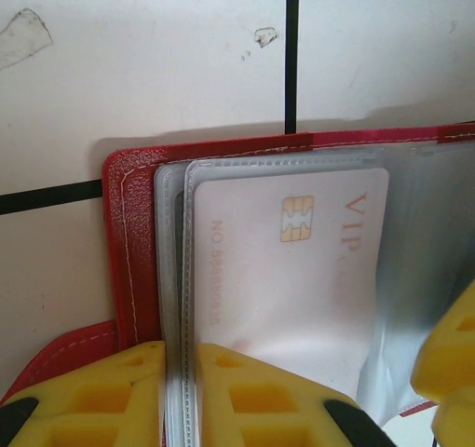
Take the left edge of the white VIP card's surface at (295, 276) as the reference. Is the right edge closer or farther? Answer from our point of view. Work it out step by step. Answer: Normal (right, down, forward): (0.48, 0.26, -0.84)
Result: Farther.
